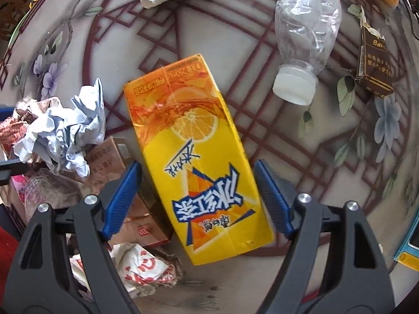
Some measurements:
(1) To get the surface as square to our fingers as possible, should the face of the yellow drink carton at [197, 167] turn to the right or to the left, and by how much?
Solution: Turn it 7° right.
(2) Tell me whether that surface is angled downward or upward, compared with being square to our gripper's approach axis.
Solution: Up.
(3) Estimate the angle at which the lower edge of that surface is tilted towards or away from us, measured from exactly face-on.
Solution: 9° away.
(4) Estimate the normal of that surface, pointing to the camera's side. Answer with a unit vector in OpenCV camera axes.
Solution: [-0.05, 0.09, -0.99]
